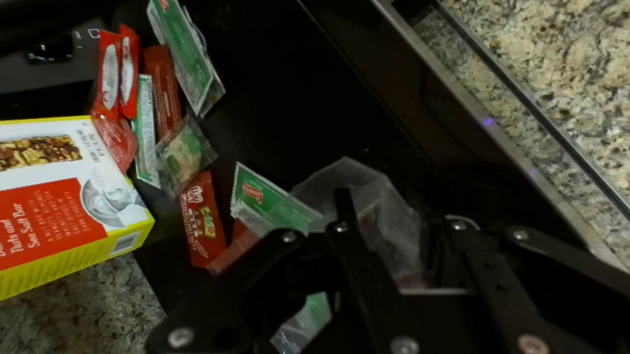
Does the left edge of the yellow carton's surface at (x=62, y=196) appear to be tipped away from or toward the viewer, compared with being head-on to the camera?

Toward

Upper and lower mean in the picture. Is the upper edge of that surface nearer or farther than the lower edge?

Farther

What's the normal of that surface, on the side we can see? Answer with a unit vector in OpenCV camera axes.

x=0.60, y=-0.57, z=-0.56

